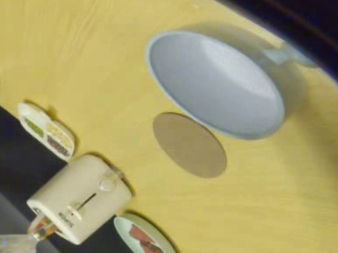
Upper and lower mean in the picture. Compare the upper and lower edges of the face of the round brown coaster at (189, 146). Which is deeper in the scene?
the lower edge

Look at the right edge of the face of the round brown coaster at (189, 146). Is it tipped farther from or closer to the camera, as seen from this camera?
closer to the camera

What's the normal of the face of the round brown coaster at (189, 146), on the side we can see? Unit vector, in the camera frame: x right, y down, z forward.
x=-0.61, y=0.53, z=-0.59

